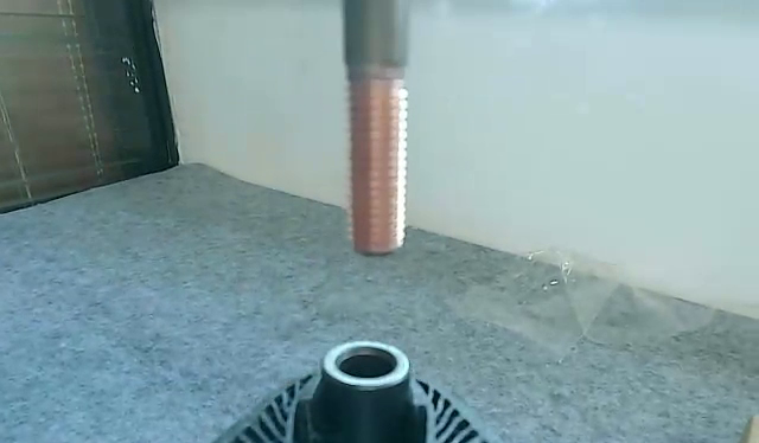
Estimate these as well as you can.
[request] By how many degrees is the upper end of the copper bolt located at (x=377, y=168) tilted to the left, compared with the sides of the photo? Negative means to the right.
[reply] 1
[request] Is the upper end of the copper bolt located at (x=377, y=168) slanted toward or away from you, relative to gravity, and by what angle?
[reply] 8° away.
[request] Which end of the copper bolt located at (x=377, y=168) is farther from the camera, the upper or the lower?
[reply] Lower.
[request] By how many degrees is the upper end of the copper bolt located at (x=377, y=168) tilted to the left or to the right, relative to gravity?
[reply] 0°.
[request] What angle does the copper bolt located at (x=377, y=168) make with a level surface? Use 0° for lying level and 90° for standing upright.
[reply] 82°.
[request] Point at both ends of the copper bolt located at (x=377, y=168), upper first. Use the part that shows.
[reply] (x=375, y=76) and (x=378, y=254)
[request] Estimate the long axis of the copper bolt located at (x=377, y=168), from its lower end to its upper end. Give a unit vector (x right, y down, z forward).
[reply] (-0.01, -0.97, -0.25)
